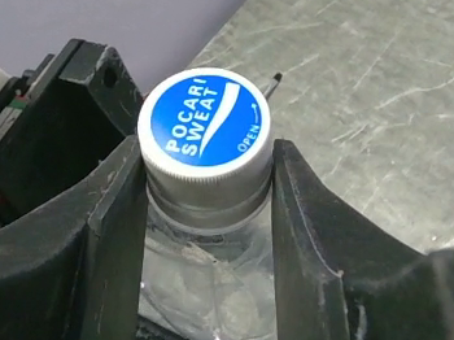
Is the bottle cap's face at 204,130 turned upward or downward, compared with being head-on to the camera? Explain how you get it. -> Normal (right, down, forward): [-0.02, -0.43, -0.90]
Result: upward
